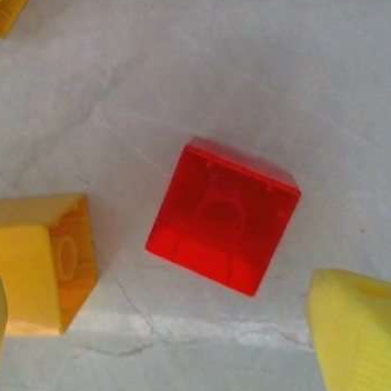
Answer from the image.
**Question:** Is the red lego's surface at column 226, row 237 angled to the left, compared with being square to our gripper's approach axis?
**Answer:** Yes.

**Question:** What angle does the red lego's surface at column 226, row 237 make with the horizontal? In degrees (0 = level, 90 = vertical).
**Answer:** 4°.

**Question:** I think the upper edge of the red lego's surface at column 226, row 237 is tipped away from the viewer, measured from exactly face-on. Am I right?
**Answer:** No.

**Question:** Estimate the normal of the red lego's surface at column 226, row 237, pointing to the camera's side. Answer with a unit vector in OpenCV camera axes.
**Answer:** x=-0.14, y=0.23, z=-0.96

